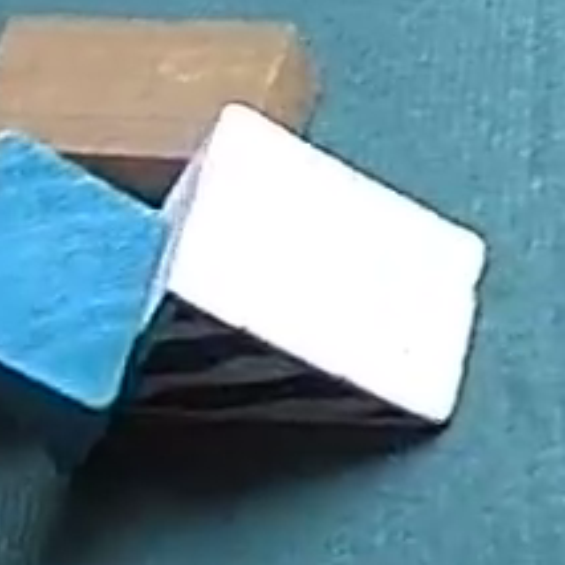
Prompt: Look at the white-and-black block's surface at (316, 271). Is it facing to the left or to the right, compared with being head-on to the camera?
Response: right

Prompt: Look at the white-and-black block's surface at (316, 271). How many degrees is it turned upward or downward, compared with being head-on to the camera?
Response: 28 degrees up

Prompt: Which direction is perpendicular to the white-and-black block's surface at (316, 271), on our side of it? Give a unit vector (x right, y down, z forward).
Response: (0.36, -0.43, -0.83)

